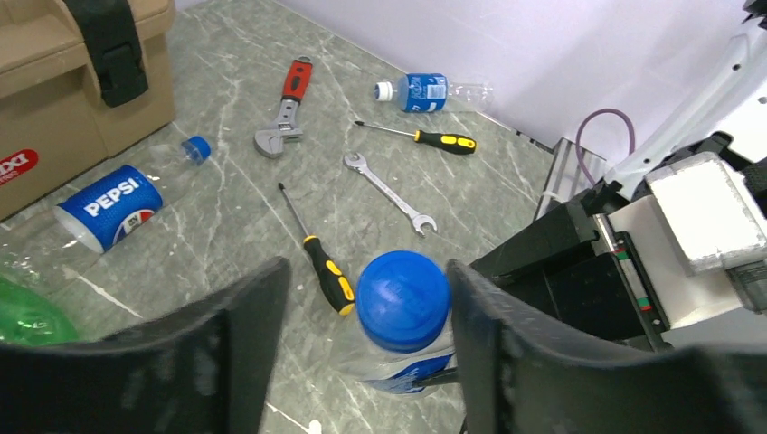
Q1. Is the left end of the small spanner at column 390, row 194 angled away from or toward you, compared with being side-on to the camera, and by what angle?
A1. 17° away from me

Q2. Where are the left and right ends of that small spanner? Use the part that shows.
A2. column 346, row 153 and column 433, row 234

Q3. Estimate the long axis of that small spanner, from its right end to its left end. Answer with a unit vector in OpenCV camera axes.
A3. (-0.70, -0.67, 0.26)

